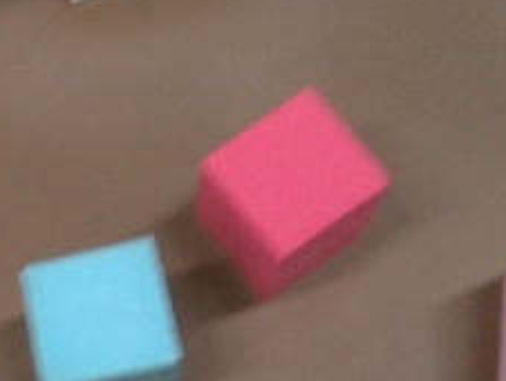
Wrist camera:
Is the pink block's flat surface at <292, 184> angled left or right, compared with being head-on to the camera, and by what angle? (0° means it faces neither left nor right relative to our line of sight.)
7 deg right
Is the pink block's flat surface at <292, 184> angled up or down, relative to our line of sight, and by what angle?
25 deg up
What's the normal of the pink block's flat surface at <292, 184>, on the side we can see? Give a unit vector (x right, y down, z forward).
x=0.08, y=-0.42, z=-0.91
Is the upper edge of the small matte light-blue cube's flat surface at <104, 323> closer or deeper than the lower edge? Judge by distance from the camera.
Deeper
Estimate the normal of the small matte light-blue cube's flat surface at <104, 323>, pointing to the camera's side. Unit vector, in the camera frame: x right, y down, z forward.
x=0.08, y=-0.42, z=-0.90
